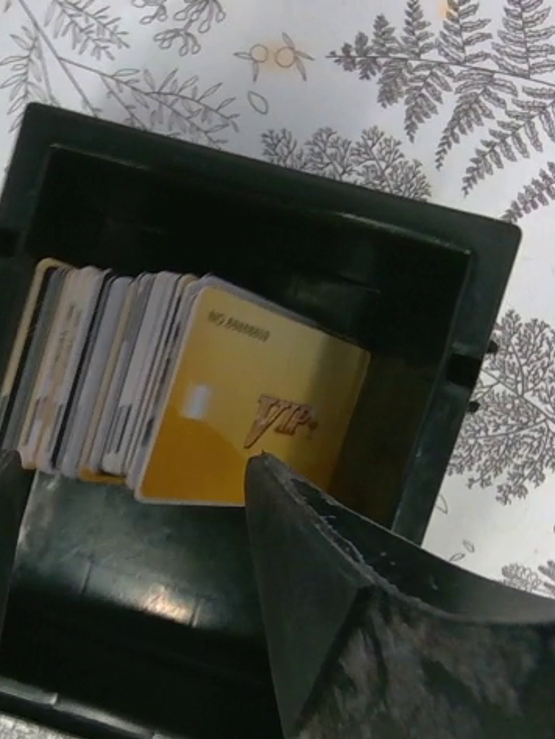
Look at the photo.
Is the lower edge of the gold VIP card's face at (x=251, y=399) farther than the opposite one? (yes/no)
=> yes
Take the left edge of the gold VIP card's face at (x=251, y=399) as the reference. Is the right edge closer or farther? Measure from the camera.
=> farther
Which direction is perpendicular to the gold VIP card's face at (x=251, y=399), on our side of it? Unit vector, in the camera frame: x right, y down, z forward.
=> x=0.76, y=0.24, z=-0.60
